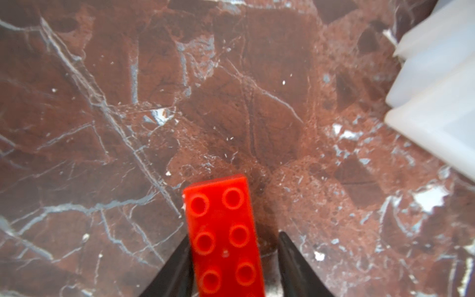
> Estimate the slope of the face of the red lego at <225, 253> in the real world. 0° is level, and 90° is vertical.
2 degrees
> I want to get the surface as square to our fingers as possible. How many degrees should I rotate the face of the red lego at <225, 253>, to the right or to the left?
turn it 2 degrees right
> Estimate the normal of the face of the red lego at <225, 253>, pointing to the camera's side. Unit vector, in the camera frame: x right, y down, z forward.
(-0.01, -0.03, -1.00)
